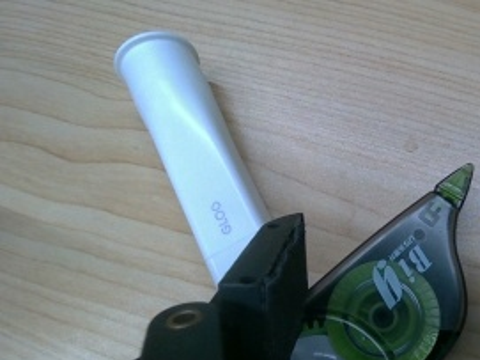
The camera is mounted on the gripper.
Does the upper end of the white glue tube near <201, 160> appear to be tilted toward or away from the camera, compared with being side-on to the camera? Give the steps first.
Ends: upper <145, 33>; lower <249, 268>
Axis, lower to upper (right, down, forward): [-0.35, -0.81, 0.46]
Result: away from the camera
